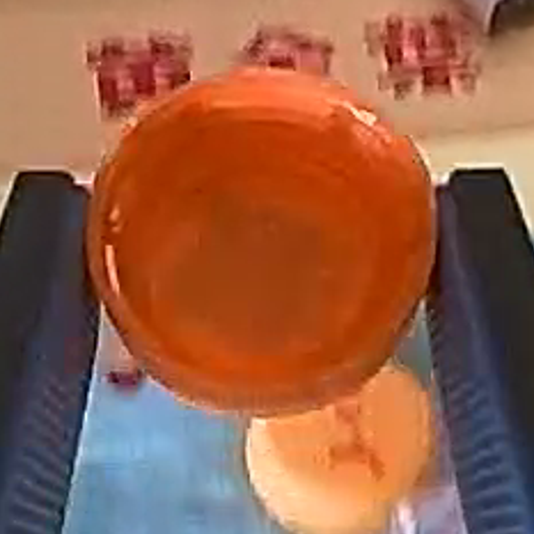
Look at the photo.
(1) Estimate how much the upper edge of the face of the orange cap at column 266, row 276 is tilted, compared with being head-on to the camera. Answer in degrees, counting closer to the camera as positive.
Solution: 5
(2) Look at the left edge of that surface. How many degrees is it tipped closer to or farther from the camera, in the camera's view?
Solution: 5° closer to the camera.
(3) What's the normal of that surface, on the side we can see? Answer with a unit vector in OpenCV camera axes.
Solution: [0.08, 0.08, -0.99]
